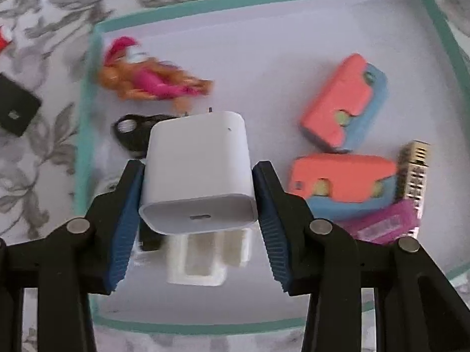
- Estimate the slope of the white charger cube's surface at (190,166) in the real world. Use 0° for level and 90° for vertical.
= 12 degrees.
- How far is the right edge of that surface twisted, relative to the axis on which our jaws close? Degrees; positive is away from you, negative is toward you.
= -8
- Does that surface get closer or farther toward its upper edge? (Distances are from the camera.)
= Farther.
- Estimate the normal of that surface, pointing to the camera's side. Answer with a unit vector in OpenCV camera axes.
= (-0.03, -0.35, -0.94)
